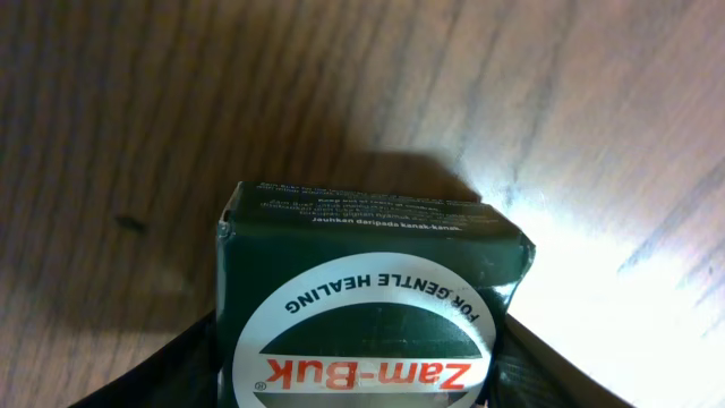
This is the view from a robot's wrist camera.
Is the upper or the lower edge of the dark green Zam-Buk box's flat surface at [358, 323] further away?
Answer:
lower
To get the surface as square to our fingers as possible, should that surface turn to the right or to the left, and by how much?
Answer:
turn it 9° left
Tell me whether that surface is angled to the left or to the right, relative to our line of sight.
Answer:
right
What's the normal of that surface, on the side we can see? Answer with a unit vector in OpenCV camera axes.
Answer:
(0.15, 0.30, -0.94)
